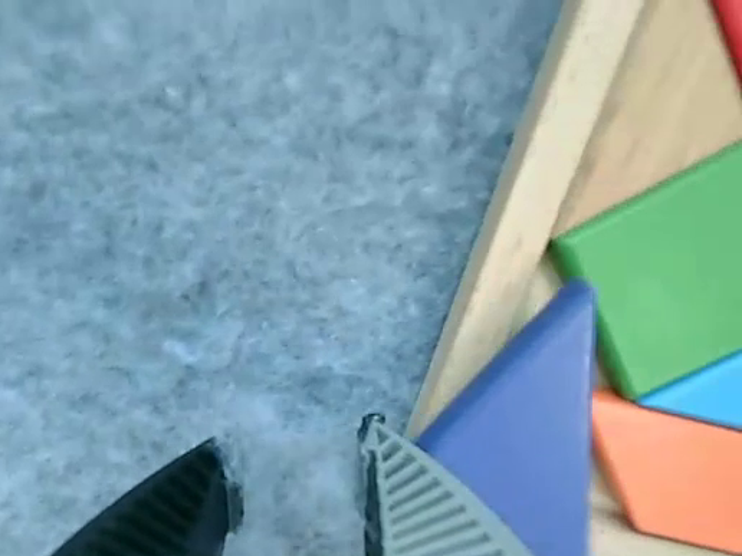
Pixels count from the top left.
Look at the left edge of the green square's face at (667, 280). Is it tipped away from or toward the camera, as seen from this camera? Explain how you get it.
Normal (right, down, forward): (0.10, 0.25, -0.96)
Result: Toward.
